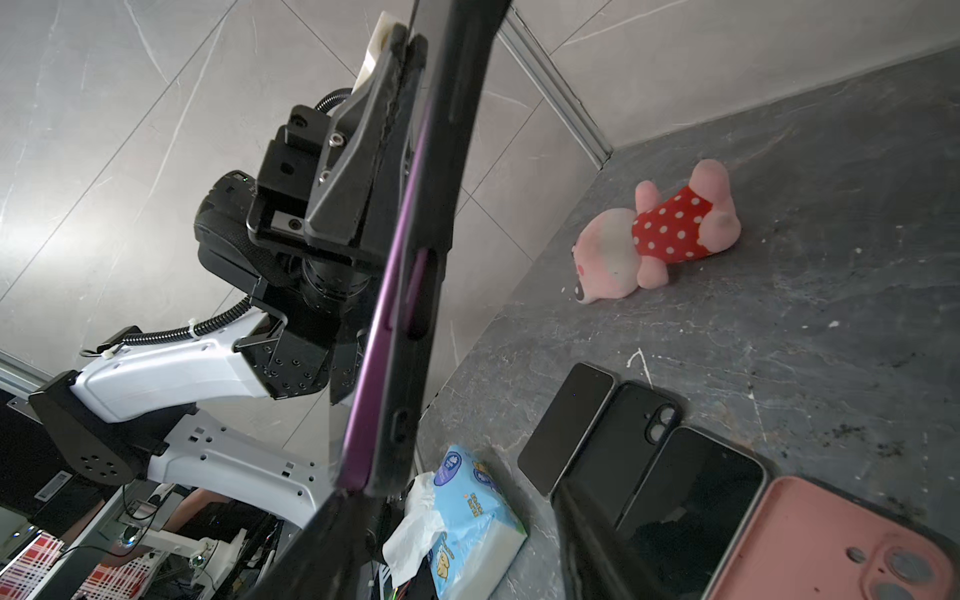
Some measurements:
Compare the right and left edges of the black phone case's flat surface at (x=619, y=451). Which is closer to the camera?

right

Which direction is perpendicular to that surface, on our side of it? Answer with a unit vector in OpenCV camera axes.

[-0.71, -0.59, -0.38]

